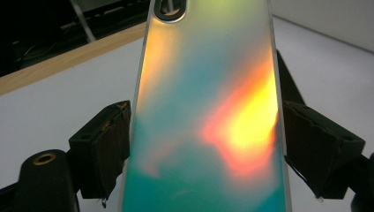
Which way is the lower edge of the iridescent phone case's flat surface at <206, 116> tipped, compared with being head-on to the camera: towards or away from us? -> Towards.
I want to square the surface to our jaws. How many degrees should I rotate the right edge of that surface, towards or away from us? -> 0°.
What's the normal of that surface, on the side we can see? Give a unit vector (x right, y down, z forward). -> (-0.01, -0.21, -0.98)
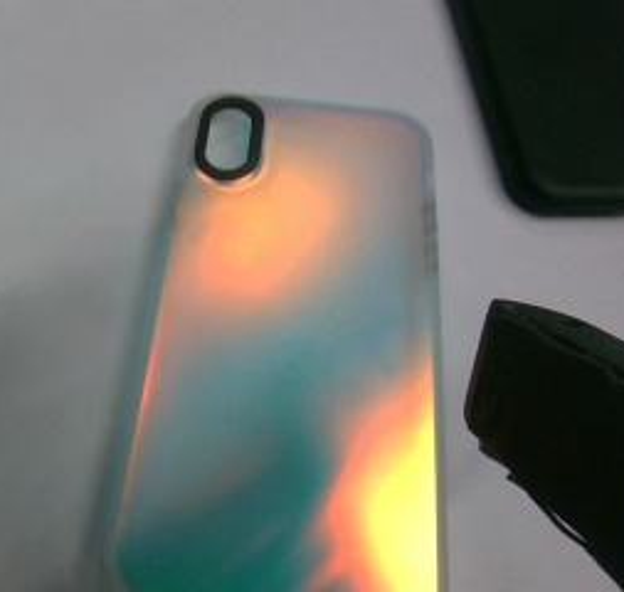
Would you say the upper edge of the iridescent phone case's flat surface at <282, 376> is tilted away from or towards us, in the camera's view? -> Away.
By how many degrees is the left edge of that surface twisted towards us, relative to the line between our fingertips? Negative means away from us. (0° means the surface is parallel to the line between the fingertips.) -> -1
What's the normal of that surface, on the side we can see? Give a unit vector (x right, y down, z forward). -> (0.25, -0.40, -0.88)
